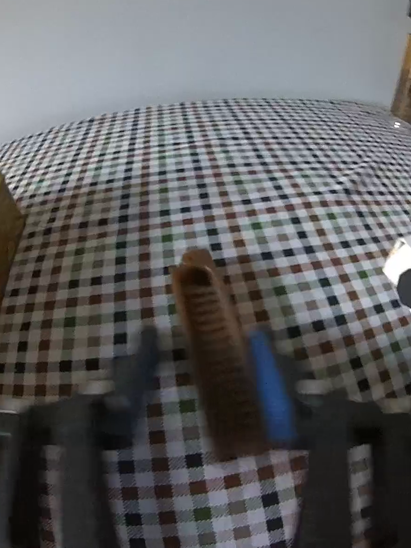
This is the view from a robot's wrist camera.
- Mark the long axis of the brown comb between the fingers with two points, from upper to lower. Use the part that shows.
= (192, 250) and (240, 457)
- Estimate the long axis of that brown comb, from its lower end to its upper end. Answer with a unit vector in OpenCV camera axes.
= [-0.20, -0.83, 0.52]
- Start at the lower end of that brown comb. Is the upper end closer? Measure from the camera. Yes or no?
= no
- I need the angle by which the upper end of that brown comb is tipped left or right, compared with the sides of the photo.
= left by 13°
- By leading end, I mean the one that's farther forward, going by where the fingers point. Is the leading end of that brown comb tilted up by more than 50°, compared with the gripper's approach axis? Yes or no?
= no
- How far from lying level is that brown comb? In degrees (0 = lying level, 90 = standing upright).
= 4°
